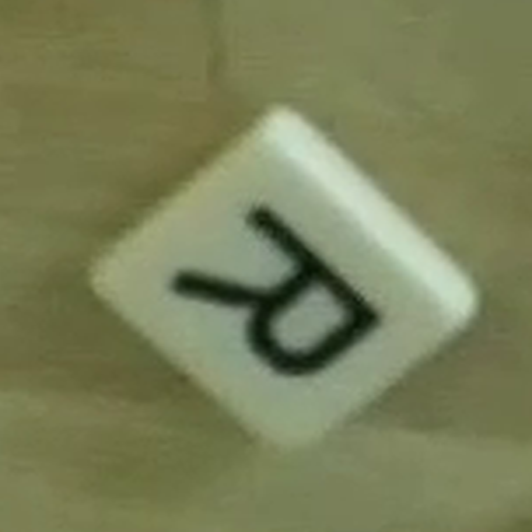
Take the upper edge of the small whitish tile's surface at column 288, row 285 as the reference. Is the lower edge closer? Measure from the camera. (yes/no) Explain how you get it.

Normal (right, down, forward): [-0.23, 0.45, -0.86]
Result: no

